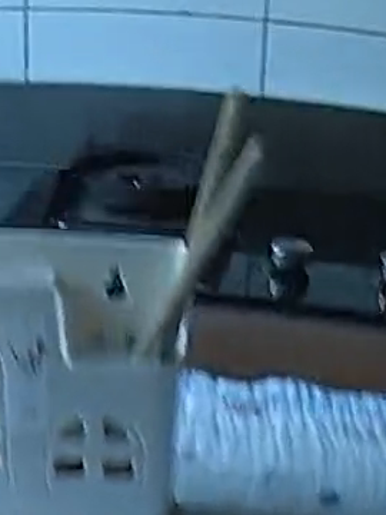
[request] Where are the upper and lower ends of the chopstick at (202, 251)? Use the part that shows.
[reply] (259, 139) and (145, 362)
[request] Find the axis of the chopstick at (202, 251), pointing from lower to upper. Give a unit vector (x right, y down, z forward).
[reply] x=0.34, y=-0.66, z=-0.67
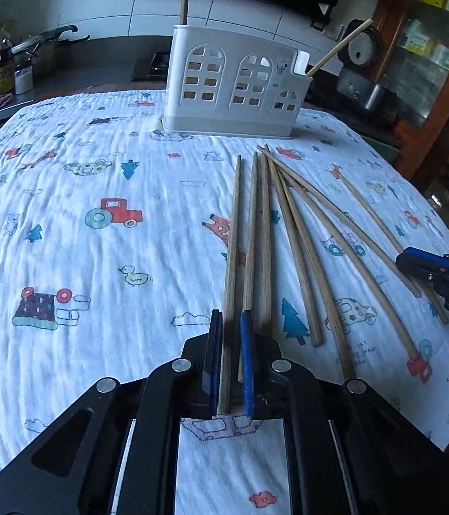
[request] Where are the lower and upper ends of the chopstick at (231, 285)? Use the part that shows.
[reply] (223, 414) and (238, 155)
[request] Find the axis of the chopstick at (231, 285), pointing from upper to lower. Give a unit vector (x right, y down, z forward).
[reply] x=-0.06, y=0.78, z=-0.62
